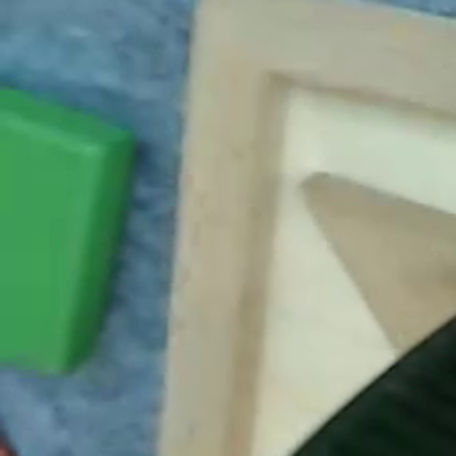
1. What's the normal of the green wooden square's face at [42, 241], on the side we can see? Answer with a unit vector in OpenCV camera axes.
x=-0.41, y=0.38, z=-0.83
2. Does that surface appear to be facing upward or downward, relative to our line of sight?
down
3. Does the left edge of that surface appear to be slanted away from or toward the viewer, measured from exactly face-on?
away
